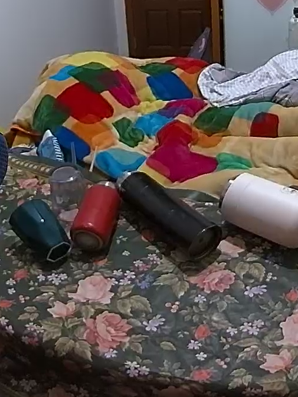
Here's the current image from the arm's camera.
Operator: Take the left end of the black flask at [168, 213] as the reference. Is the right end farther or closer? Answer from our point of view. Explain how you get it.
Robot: Ends: right [215, 250]; left [122, 174]
Axis, left to right (right, down, forward): (0.57, 0.50, -0.65)
Result: closer
